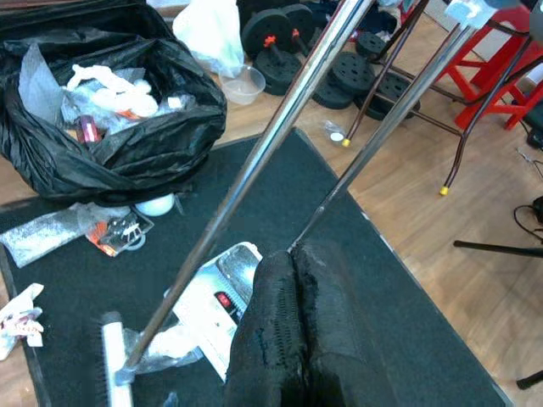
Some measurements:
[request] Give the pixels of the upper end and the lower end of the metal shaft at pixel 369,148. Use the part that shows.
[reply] 468,25 and 290,248
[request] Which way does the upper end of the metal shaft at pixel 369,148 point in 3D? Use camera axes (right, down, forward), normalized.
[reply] (0.31, -0.54, -0.78)
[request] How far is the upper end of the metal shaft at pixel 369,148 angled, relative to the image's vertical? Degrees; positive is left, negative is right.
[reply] -38
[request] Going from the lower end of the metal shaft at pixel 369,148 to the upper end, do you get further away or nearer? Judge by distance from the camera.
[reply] Nearer.
